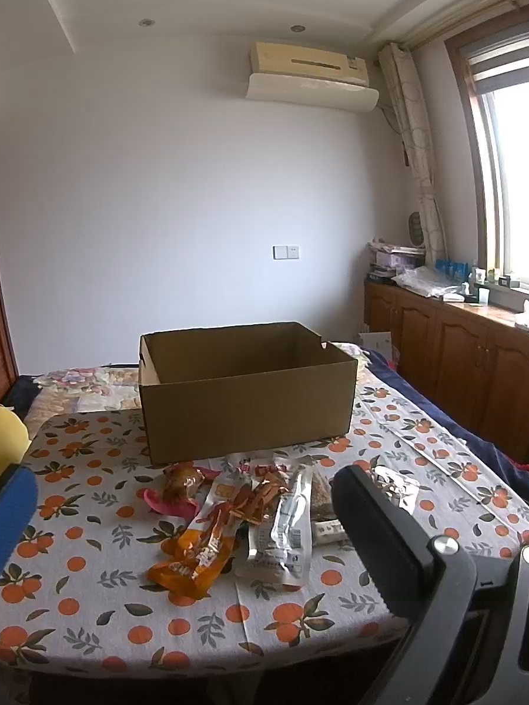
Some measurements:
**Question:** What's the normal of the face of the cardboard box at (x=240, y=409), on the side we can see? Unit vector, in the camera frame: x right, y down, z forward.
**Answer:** [0.32, 0.35, -0.88]

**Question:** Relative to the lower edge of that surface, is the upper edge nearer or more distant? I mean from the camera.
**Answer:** Nearer

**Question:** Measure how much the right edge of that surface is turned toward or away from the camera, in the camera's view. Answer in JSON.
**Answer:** {"direction": "away", "degrees": 17}

